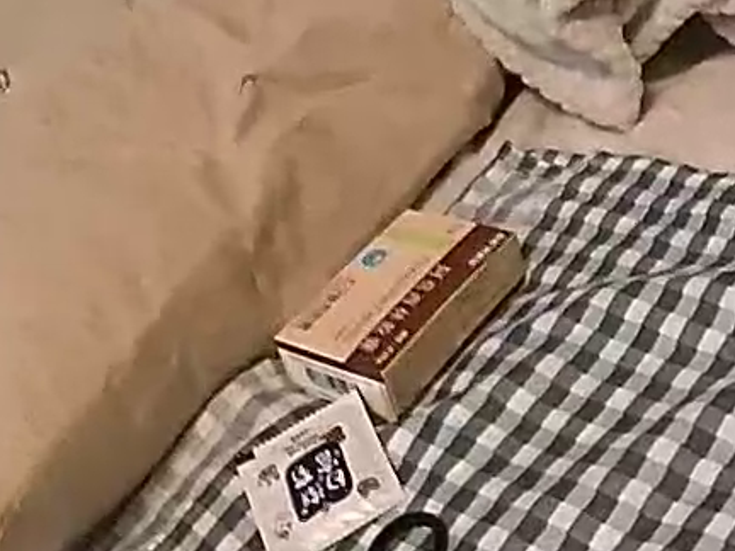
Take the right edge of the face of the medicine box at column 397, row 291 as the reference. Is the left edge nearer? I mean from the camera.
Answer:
no
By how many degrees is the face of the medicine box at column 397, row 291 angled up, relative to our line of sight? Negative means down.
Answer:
54
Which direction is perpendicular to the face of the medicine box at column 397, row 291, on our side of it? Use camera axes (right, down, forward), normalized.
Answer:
x=-0.31, y=-0.79, z=-0.54
